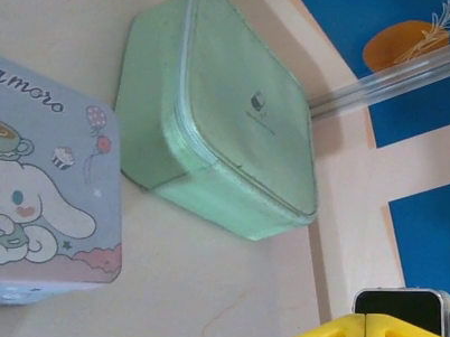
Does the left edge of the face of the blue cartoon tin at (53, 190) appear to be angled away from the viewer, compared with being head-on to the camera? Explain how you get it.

Normal (right, down, forward): x=0.80, y=-0.28, z=-0.53
Result: No

